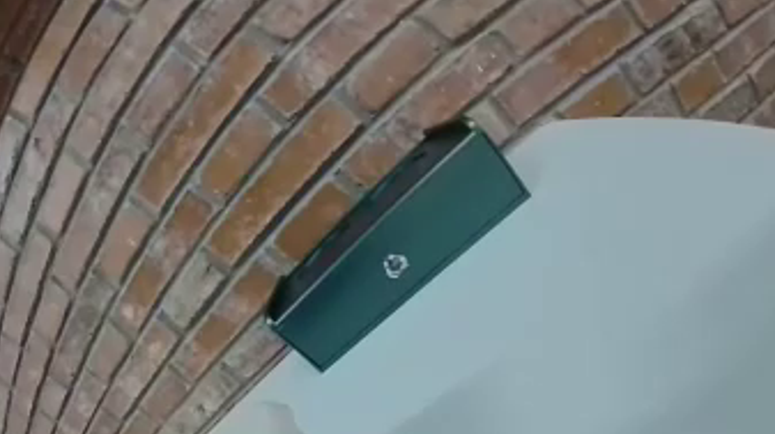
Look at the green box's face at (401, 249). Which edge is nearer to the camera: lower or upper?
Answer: upper
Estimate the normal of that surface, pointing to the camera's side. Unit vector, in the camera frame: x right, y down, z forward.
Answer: (0.11, 0.10, -0.99)
